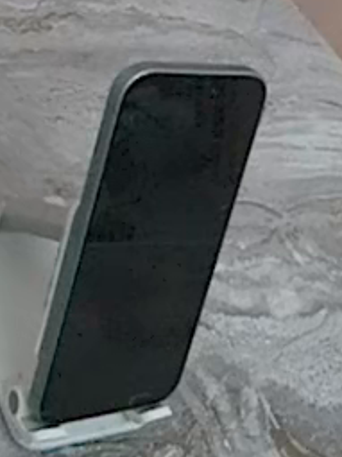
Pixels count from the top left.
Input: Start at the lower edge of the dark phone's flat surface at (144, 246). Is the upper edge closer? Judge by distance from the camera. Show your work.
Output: Normal (right, down, forward): x=0.55, y=0.50, z=-0.66
Result: yep
